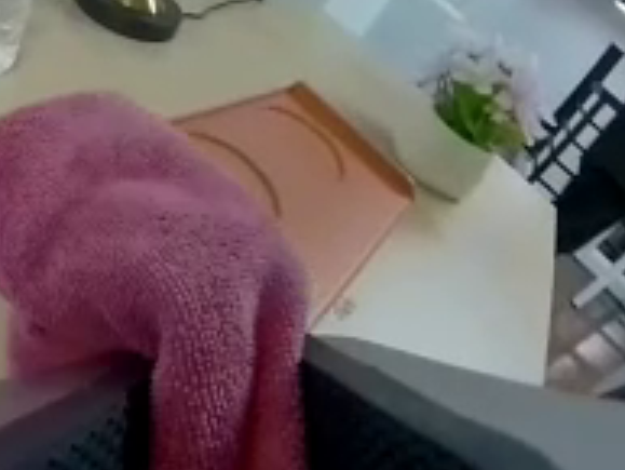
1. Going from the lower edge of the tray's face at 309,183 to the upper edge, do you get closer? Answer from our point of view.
No.
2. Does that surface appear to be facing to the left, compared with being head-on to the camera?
No.
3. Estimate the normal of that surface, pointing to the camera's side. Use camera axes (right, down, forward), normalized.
(0.57, -0.59, -0.57)
